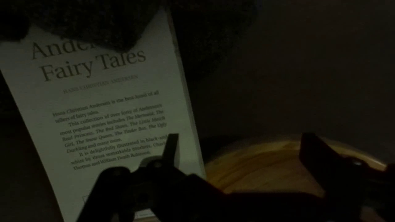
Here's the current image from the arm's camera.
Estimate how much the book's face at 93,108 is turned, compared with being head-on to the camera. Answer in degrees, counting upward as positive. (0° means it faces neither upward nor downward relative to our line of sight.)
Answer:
-18
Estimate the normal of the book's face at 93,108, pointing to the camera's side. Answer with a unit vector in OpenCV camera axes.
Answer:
[0.07, 0.31, -0.95]
